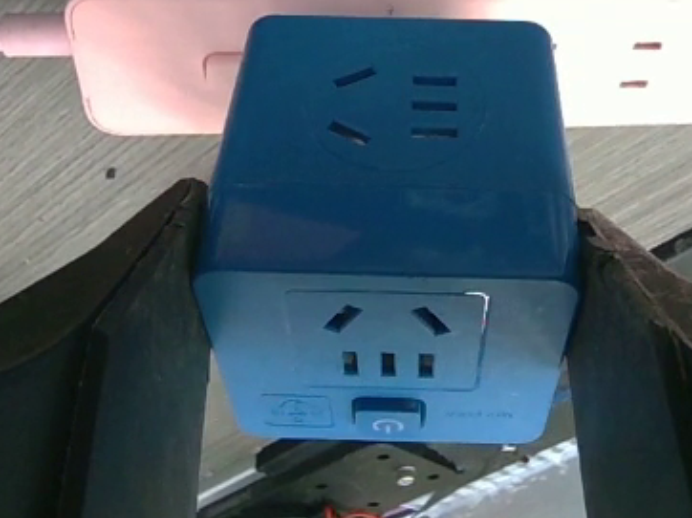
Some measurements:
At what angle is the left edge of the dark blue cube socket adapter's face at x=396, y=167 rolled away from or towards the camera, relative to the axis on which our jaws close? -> 0 deg
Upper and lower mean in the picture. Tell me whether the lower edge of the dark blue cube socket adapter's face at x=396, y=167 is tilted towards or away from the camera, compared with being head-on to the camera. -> Towards
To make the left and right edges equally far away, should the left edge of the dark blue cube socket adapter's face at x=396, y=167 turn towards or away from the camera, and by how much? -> Turn it 1 deg towards the camera
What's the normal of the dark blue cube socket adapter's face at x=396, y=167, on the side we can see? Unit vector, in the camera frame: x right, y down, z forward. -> (-0.06, -0.55, -0.84)
